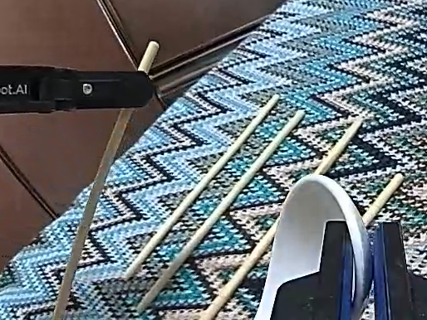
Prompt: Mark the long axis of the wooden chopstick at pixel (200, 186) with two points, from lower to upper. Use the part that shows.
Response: (124, 278) and (279, 96)

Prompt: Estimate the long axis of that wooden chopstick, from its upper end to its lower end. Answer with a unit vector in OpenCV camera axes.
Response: (-0.61, 0.69, -0.37)

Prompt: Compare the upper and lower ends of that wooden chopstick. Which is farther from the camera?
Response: upper

